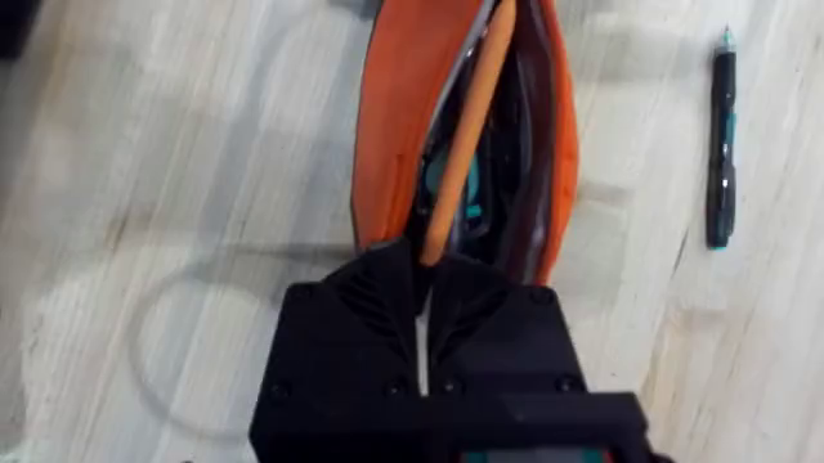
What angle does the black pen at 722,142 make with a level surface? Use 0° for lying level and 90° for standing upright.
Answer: 0°
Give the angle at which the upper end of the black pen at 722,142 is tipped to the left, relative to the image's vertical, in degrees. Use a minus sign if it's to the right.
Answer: -1
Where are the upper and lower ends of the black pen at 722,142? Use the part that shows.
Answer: 724,28 and 719,249
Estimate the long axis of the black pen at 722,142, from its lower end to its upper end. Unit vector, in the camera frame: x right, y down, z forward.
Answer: x=0.01, y=-1.00, z=-0.04
